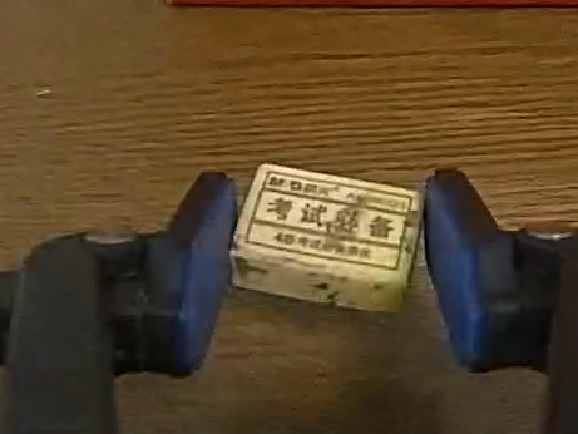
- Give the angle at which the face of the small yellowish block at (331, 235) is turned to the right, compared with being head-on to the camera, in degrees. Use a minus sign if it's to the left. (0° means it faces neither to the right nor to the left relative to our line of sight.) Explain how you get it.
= Normal (right, down, forward): x=-0.17, y=-0.53, z=-0.83
Result: -9
